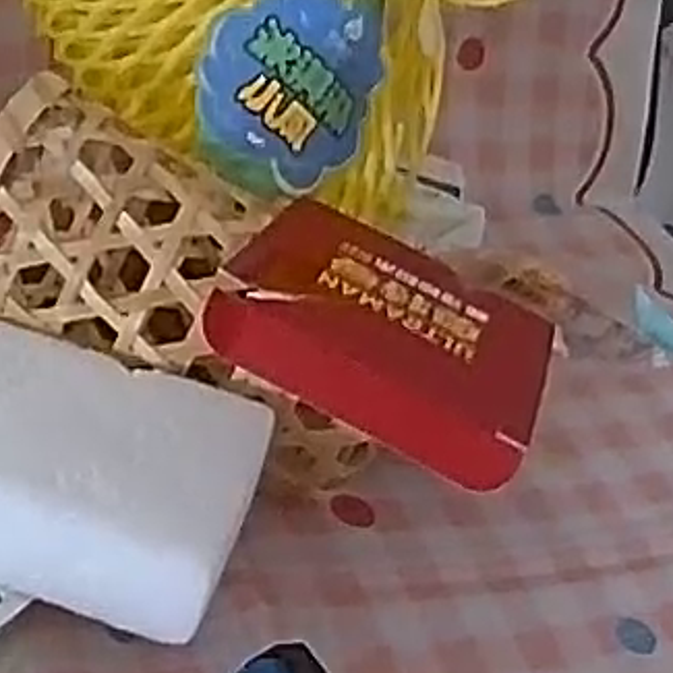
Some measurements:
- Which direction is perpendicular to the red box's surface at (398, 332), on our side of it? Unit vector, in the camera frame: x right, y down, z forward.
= [0.38, -0.81, -0.45]
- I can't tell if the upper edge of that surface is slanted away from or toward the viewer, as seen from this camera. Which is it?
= Away.
